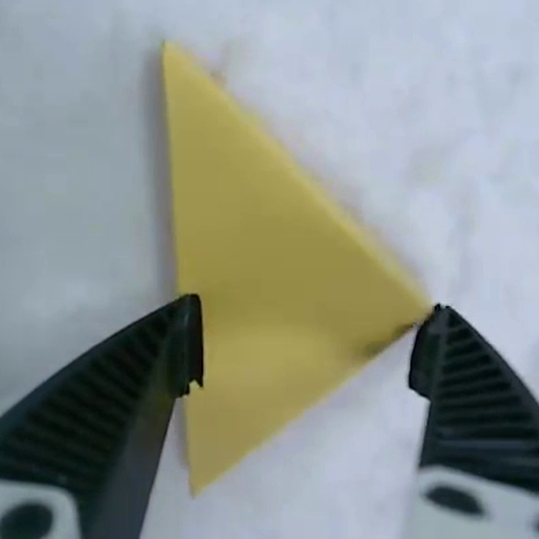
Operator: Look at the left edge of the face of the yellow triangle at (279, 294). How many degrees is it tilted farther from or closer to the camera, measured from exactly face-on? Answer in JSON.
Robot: {"direction": "farther", "degrees": 3}
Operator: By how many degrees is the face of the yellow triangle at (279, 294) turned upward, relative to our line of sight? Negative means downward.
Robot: -25
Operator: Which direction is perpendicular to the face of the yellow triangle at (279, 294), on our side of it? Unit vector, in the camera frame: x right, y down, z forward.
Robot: [-0.07, 0.38, -0.92]
